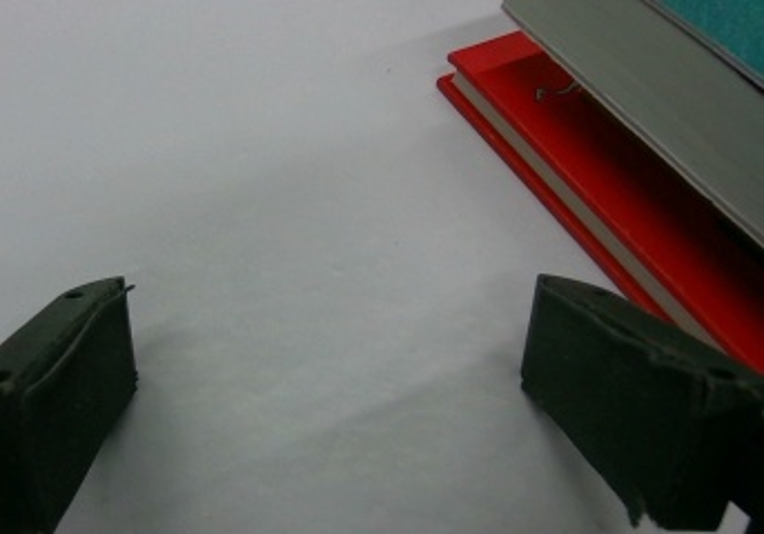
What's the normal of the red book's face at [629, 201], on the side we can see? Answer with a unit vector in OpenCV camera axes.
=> (0.15, -0.47, -0.87)
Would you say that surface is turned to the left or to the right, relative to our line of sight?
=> right
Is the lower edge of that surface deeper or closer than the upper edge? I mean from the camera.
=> closer
